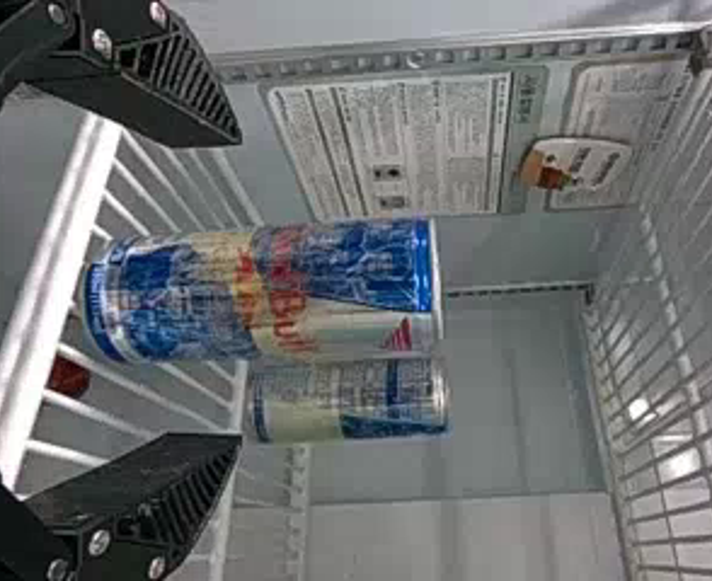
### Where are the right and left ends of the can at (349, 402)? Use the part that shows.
(447, 395) and (245, 409)

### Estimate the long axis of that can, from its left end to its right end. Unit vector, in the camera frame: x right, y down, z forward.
x=0.98, y=-0.08, z=-0.17

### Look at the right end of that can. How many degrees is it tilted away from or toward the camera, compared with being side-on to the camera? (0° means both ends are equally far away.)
12 deg toward

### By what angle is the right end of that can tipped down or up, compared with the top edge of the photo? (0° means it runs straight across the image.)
4 deg up

